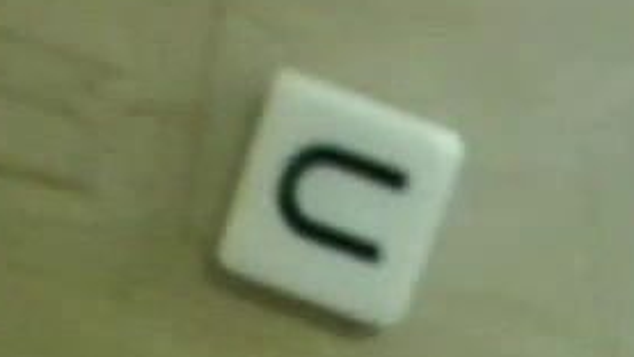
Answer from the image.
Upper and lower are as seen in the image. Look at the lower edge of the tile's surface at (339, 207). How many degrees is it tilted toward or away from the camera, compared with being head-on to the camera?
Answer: Away from the camera by 8 deg
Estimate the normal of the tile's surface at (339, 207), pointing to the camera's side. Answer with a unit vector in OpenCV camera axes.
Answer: [-0.02, 0.12, -0.99]
